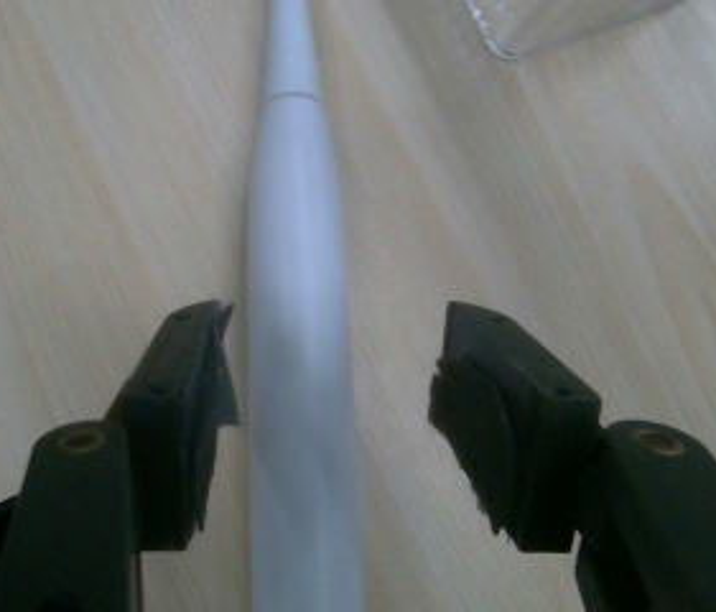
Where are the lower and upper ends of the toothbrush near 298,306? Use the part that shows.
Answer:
307,611 and 289,0
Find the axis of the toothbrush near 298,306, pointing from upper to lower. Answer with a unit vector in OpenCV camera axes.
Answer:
[0.05, 0.98, -0.20]
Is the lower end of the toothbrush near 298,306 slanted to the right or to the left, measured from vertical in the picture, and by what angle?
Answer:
Right by 2 degrees.
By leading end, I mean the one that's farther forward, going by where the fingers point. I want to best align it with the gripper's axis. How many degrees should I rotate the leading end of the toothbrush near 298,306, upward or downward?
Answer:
Turn it down by 61 degrees.
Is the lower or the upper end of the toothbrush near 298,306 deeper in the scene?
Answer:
Upper.
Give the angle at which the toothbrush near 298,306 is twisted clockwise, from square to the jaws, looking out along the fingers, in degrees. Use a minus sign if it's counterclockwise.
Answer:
-2
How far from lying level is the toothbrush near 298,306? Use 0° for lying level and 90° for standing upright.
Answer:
5 degrees.
